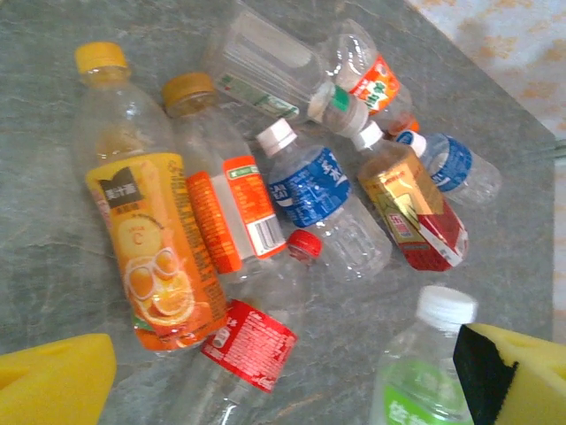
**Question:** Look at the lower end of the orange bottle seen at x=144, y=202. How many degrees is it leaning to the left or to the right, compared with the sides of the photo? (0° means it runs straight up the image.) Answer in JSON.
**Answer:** {"direction": "right", "degrees": 19}

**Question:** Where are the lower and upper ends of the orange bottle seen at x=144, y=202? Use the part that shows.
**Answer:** x=193, y=343 and x=91, y=42

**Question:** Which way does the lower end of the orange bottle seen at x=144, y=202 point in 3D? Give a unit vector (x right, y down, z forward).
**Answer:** [0.32, 0.95, 0.02]

